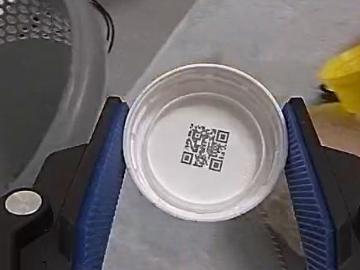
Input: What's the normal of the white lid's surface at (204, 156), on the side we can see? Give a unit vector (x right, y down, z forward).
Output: x=-0.06, y=-0.35, z=-0.94
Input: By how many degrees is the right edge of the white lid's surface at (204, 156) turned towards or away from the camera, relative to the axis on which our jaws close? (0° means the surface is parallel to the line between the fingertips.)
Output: Towards by 1°.
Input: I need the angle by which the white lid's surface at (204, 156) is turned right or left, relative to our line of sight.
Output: Left by 1°.
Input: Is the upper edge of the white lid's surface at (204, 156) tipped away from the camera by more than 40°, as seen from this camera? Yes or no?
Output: No.
